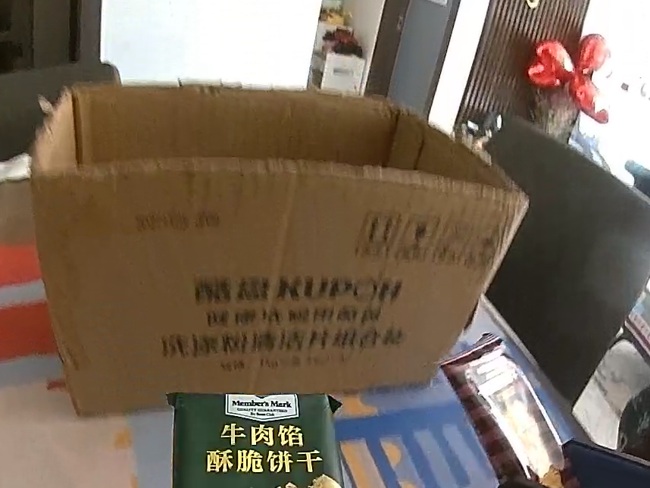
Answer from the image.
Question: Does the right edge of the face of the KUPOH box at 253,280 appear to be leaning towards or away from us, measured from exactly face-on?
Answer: Away.

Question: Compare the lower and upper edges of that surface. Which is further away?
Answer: Lower.

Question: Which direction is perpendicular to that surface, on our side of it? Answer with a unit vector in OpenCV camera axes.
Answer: (0.29, 0.56, -0.78)

